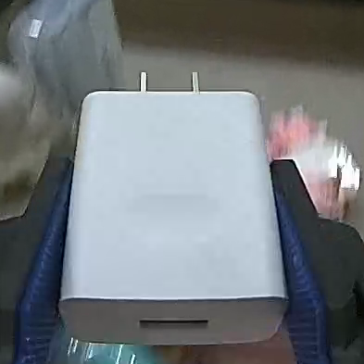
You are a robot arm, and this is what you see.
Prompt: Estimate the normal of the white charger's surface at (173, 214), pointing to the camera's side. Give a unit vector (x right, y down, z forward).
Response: (0.00, -0.58, -0.81)

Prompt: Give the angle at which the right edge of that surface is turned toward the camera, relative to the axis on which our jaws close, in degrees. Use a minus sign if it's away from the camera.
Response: 1

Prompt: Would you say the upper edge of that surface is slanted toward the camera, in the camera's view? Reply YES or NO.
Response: NO

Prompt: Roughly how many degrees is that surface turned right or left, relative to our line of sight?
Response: 0°

